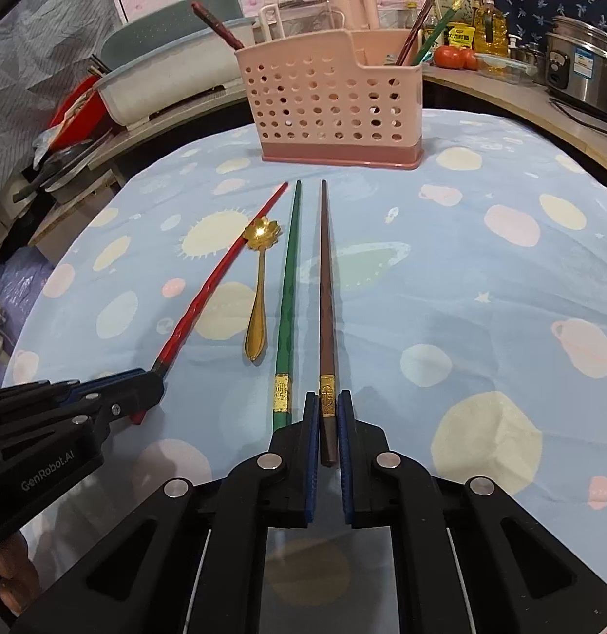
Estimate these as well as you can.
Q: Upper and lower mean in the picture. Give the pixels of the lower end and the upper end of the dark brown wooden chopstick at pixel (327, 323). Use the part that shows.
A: (329, 467) and (324, 180)
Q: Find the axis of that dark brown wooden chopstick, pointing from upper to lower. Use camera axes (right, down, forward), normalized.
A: [-0.03, 0.76, -0.64]
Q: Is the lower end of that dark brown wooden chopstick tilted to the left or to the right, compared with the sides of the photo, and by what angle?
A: 1° right
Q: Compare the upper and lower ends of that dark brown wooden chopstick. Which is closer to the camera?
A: Lower
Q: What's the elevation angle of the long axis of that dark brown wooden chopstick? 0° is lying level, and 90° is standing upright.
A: 3°
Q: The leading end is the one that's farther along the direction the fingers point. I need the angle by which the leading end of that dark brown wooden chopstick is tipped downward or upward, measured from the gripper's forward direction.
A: 37° up
